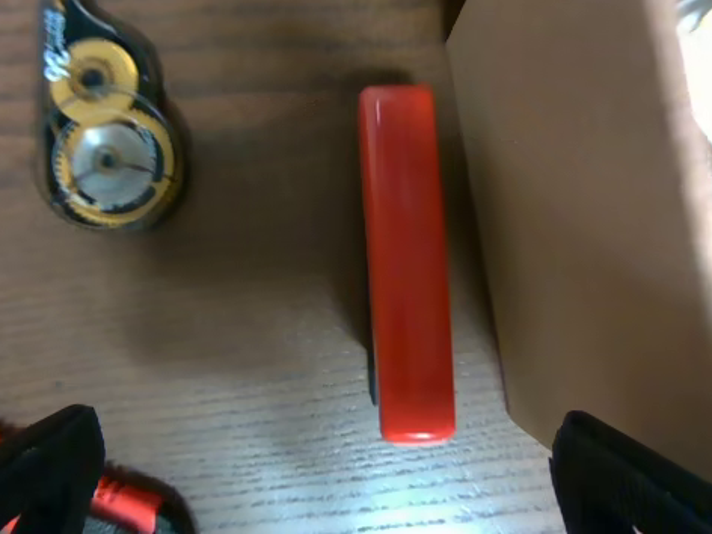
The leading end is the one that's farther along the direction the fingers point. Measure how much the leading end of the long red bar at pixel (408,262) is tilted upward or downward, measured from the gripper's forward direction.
55 degrees upward

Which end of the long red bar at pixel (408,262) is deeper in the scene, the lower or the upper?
the upper end

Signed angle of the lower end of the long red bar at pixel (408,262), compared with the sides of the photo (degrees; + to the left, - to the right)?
-4

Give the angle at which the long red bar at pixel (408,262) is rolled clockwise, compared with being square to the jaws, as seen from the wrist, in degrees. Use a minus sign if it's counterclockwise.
-4

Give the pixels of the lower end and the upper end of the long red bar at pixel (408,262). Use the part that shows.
(421,443) and (395,84)

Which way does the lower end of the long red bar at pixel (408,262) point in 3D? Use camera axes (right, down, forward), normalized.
x=0.06, y=0.99, z=-0.14

